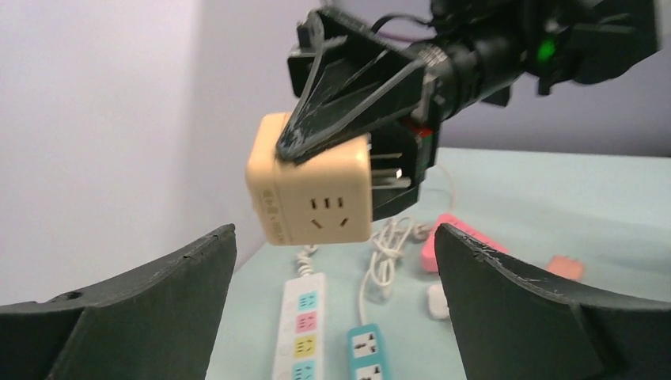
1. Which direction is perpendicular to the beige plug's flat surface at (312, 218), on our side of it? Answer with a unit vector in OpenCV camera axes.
[-0.05, 0.66, -0.75]
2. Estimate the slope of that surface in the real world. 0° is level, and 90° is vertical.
83 deg
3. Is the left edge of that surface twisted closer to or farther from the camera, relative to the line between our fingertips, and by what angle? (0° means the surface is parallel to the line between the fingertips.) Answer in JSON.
{"direction": "farther", "degrees": 3}
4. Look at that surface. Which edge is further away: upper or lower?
lower
